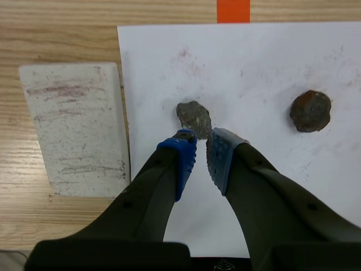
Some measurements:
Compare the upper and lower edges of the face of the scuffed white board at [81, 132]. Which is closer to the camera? Upper.
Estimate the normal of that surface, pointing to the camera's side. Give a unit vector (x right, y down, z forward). [-0.04, 0.38, -0.93]
